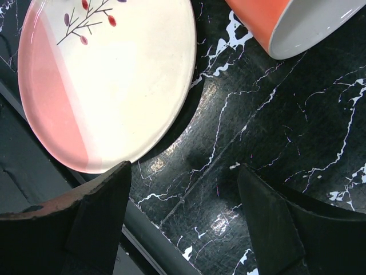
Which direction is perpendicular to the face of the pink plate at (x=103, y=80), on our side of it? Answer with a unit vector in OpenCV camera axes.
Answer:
(-0.40, 0.01, -0.92)
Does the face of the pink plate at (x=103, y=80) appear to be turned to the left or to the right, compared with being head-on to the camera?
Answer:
left
